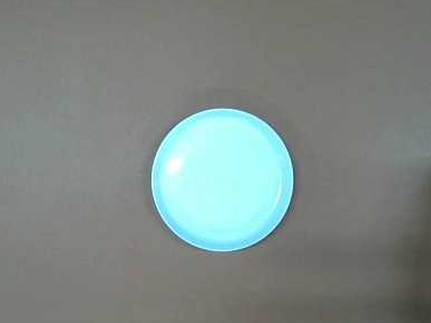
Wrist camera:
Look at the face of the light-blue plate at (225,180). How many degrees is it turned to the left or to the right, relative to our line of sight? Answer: right by 1 degree
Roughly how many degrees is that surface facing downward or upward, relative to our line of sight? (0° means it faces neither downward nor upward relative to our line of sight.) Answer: up by 1 degree
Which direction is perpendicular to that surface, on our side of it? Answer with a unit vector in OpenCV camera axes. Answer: (0.00, -0.05, -1.00)
